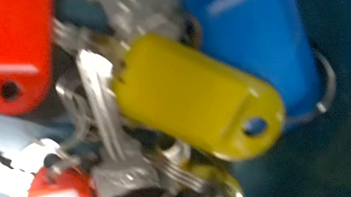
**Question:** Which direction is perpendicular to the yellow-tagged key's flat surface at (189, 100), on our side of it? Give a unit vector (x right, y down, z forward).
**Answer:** (0.14, 0.29, -0.95)

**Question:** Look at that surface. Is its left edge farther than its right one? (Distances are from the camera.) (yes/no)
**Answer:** no

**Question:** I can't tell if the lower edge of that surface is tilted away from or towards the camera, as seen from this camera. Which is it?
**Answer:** away

